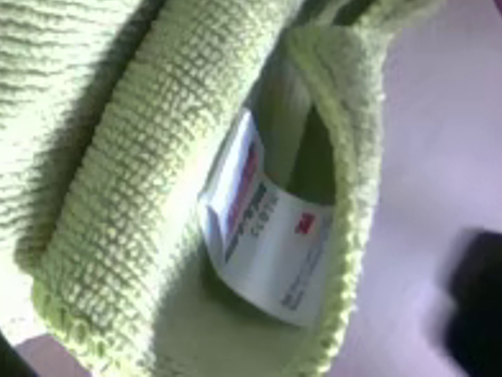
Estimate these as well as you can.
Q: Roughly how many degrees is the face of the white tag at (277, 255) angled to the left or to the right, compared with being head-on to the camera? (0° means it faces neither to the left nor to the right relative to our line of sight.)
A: right by 11 degrees
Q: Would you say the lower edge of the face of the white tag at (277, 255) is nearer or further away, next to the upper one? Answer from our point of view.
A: nearer
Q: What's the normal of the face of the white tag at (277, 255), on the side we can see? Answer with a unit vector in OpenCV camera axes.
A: [0.17, -0.24, -0.95]
